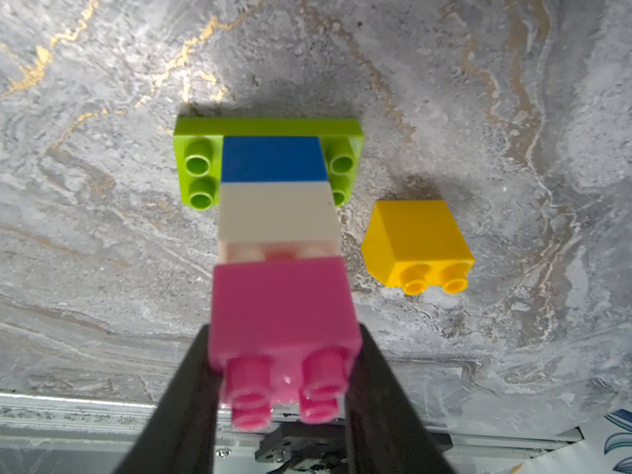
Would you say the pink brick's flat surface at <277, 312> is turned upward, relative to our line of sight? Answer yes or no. yes
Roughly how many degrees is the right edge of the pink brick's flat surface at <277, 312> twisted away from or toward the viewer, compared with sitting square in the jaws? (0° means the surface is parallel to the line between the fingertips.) away from the viewer by 4°
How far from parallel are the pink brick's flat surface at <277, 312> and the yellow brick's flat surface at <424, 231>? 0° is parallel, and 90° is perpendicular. 5°
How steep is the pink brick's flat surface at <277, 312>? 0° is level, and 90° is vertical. 86°
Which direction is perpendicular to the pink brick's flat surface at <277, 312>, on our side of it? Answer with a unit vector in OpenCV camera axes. [0.13, -0.54, -0.83]
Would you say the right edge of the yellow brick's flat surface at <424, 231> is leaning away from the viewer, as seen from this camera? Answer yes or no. yes
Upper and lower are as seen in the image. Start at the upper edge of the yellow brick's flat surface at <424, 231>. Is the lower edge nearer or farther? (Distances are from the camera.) nearer
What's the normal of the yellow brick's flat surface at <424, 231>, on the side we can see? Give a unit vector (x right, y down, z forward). [0.14, -0.61, -0.78]
